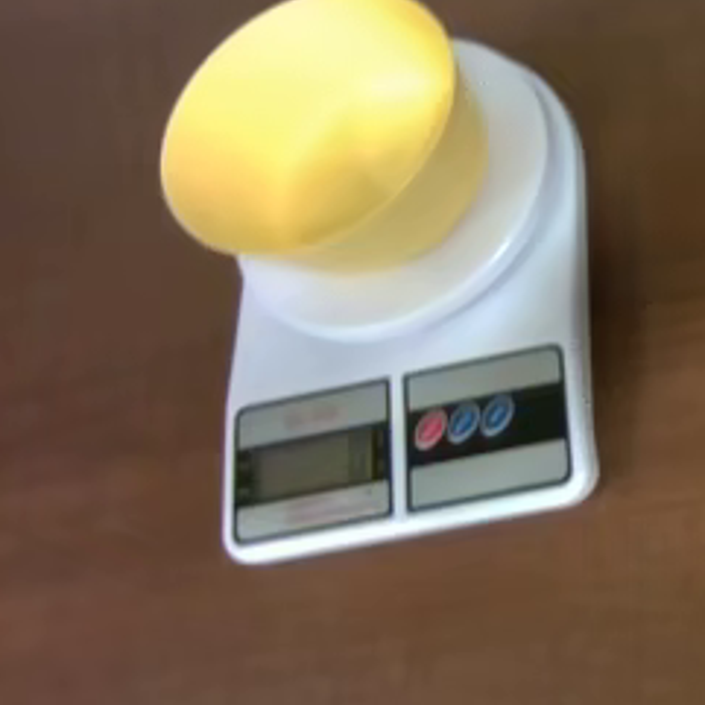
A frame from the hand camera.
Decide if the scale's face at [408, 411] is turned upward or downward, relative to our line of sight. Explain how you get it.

Normal (right, down, forward): [-0.59, -0.22, -0.78]
Result: Up

